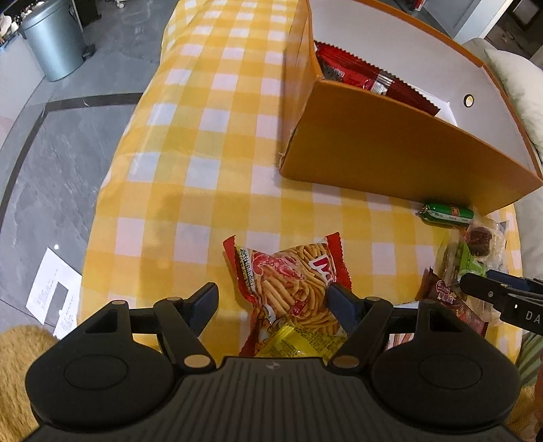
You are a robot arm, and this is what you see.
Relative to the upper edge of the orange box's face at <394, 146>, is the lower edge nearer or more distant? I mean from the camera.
More distant
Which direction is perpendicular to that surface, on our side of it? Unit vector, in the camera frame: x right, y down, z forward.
[-0.07, 0.94, -0.34]
